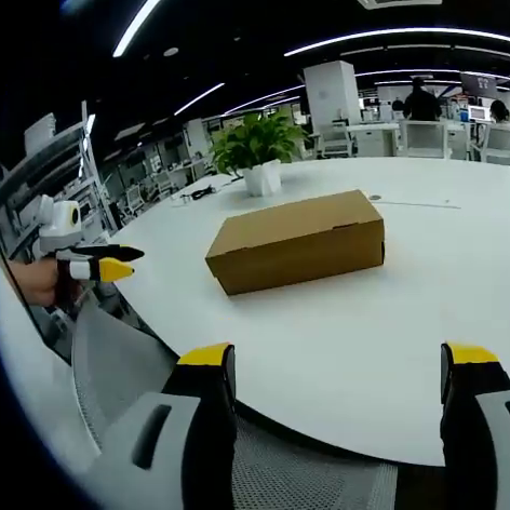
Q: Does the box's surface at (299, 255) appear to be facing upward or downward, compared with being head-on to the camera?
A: Down.
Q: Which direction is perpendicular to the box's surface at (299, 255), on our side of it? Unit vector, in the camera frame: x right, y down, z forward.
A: x=-0.13, y=0.59, z=-0.79
